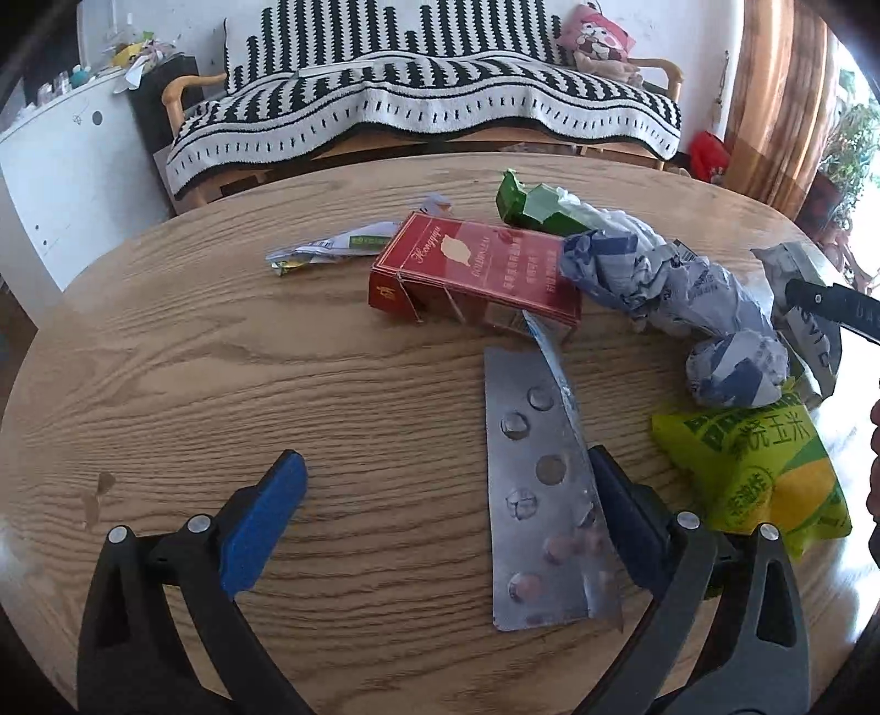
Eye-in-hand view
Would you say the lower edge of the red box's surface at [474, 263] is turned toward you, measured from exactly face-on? yes
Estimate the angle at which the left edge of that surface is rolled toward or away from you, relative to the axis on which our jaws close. 1 deg toward
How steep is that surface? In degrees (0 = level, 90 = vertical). 3 deg
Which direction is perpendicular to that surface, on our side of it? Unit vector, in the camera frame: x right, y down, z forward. [0.03, -0.54, -0.84]
